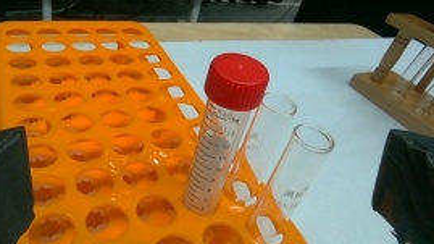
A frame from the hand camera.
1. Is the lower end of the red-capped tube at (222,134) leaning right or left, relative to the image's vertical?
left
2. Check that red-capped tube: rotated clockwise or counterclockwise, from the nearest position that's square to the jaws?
clockwise
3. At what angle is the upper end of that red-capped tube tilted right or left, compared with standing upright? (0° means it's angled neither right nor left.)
left by 1 degree
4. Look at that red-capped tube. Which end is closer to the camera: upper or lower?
the upper end
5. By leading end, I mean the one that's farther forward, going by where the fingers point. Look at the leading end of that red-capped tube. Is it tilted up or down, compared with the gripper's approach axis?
down
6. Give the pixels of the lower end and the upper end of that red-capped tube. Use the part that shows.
(197,212) and (247,55)
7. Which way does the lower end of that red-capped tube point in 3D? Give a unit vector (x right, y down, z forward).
(-0.22, 0.75, 0.63)
